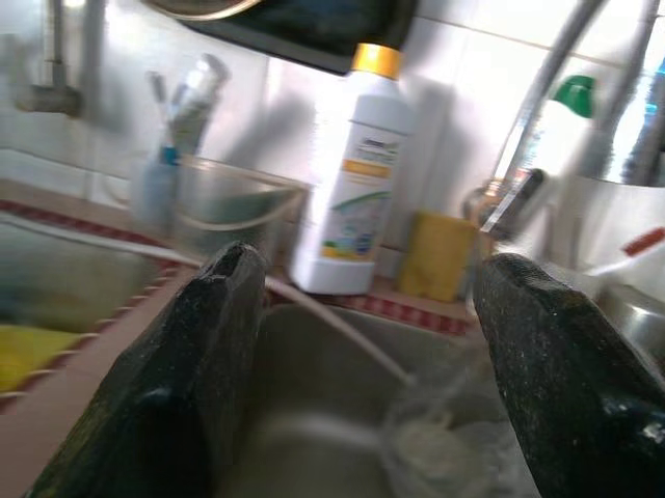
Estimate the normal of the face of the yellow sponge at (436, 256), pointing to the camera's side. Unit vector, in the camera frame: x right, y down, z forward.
[-0.05, 0.25, -0.97]
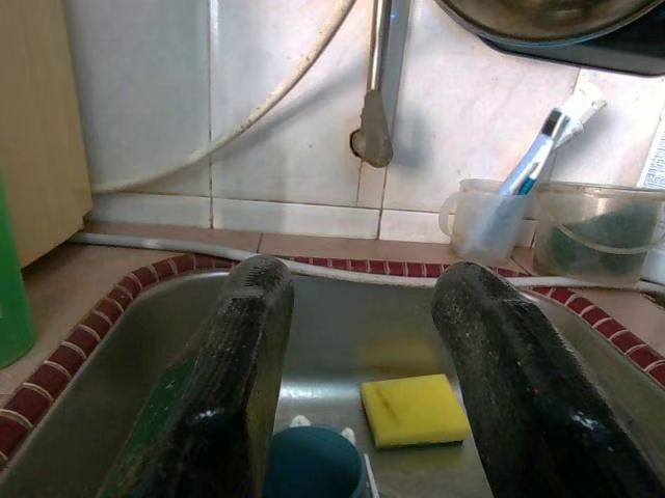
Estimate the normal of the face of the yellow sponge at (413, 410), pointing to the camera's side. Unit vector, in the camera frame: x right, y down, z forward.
[0.05, -0.80, -0.60]
